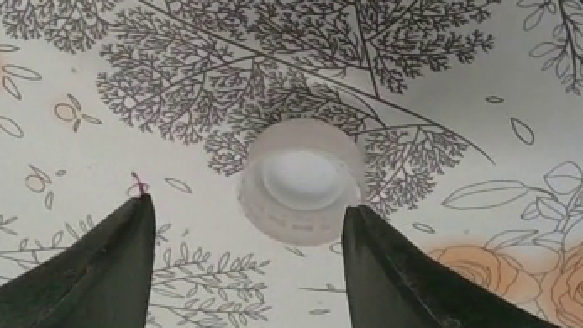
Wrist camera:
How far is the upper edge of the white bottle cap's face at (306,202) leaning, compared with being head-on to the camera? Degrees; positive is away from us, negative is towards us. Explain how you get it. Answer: Normal (right, down, forward): [-0.10, 0.49, -0.87]
Result: -32
